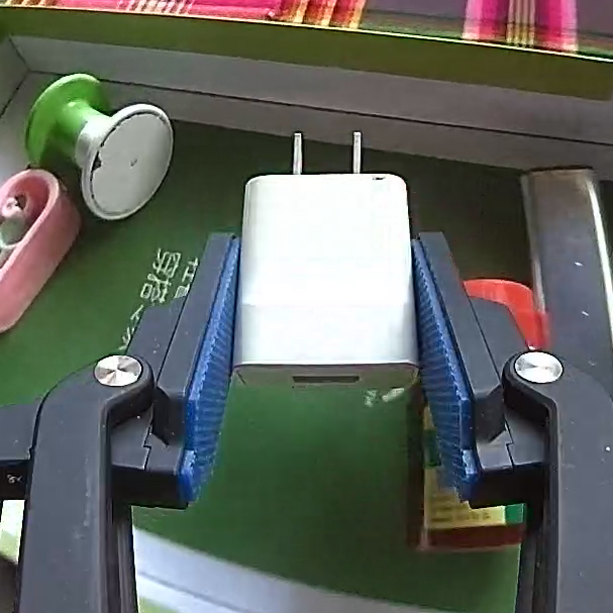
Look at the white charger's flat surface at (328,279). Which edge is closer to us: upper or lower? The lower edge
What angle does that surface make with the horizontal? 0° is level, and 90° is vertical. 6°
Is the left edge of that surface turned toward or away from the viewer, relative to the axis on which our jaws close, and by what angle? 2° away from the viewer
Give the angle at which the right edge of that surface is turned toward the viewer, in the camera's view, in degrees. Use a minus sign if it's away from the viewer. 1
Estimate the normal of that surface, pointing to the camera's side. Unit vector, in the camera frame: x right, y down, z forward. x=-0.05, y=-0.31, z=-0.95
